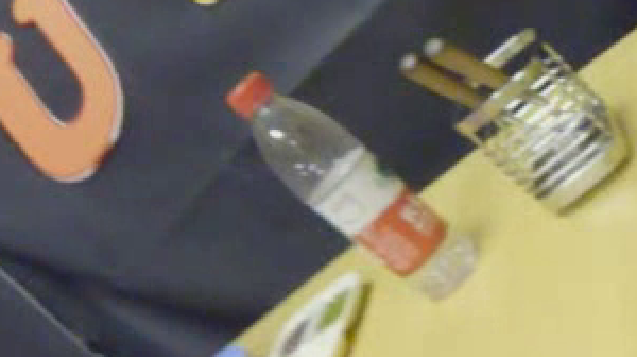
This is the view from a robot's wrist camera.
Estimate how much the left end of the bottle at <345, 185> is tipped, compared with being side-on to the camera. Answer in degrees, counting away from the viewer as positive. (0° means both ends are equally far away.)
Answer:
-7
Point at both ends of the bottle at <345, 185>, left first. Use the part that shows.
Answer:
<237, 85> and <463, 279>
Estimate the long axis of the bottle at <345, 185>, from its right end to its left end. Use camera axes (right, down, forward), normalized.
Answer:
(-0.73, -0.68, -0.07)
